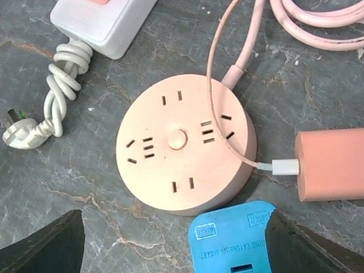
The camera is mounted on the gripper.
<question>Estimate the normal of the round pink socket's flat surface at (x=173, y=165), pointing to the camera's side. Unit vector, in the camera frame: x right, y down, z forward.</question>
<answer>x=-0.37, y=-0.30, z=-0.88</answer>
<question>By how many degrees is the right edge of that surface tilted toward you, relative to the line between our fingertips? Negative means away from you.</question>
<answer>22</answer>
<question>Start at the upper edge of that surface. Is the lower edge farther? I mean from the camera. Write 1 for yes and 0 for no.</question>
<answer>0</answer>
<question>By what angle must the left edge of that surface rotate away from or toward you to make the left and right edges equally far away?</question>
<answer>Turn it toward me by 24 degrees.</answer>
